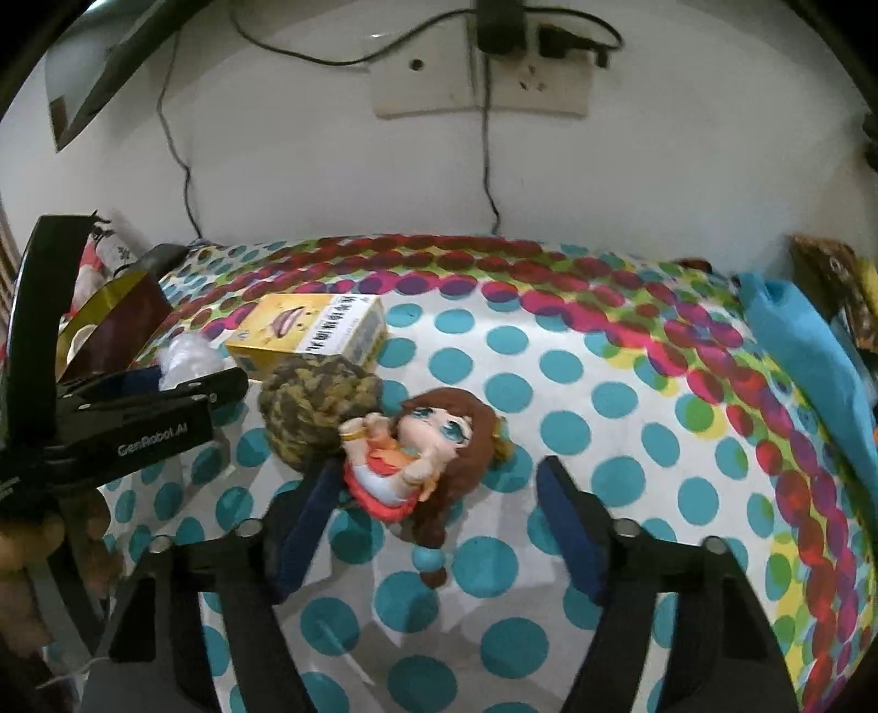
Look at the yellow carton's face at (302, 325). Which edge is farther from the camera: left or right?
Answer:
the left edge
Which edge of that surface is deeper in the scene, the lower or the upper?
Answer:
the upper edge
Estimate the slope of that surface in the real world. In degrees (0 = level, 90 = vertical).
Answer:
0°
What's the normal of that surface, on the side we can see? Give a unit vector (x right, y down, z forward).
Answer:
x=-0.11, y=-0.70, z=-0.70
